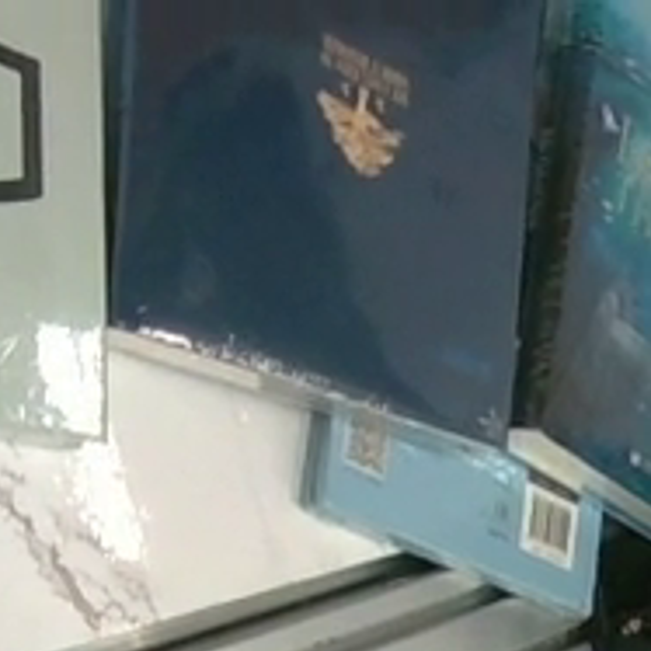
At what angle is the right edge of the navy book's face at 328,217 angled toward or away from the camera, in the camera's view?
Away from the camera by 35 deg.
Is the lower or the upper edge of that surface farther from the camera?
The upper edge.
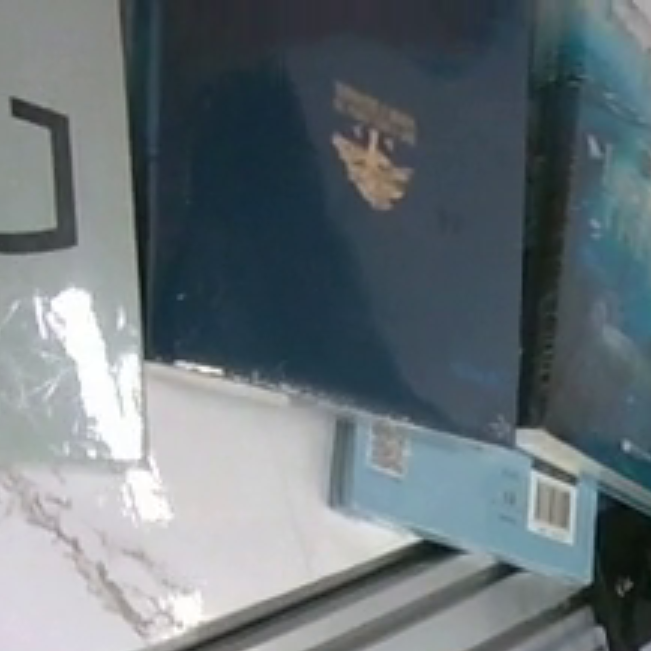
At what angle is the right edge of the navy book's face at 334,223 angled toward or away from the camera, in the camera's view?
Away from the camera by 35 deg.
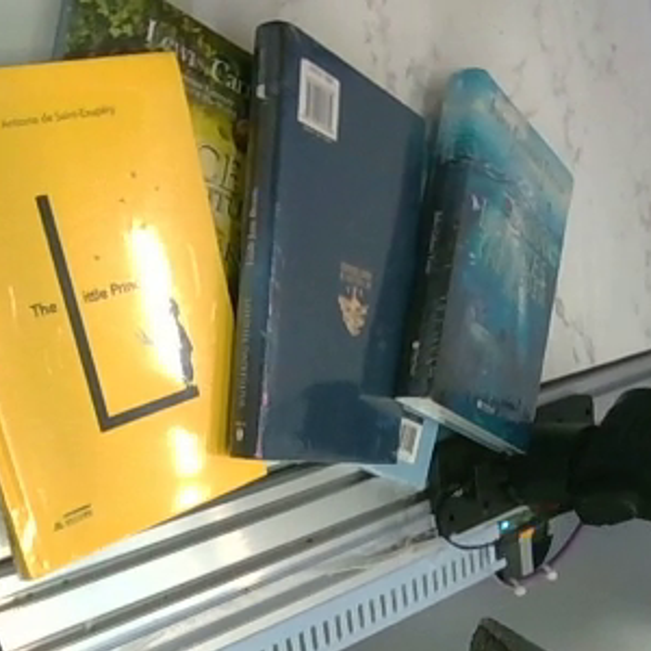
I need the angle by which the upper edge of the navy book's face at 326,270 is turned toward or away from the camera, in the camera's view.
Away from the camera by 4 deg.
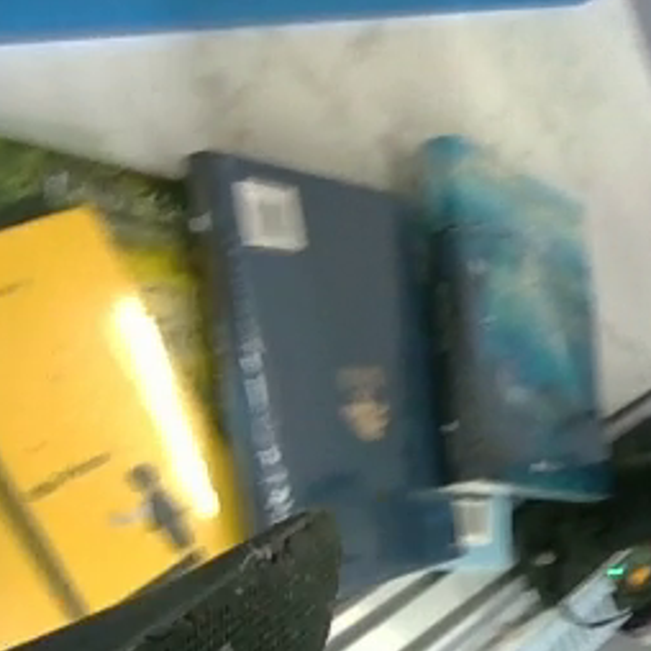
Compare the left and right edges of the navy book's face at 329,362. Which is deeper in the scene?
The right edge.
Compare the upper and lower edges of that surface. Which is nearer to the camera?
The lower edge.
